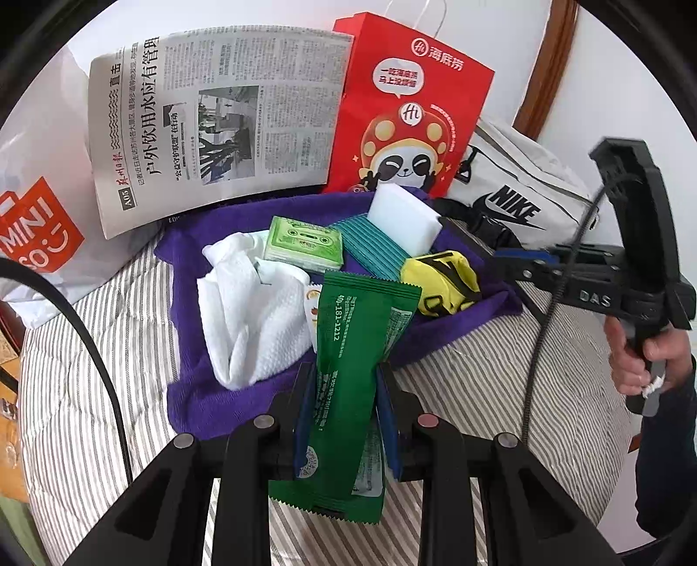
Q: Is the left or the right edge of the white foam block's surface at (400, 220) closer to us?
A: right
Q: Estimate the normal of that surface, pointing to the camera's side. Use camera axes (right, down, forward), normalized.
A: [-0.65, 0.30, -0.69]
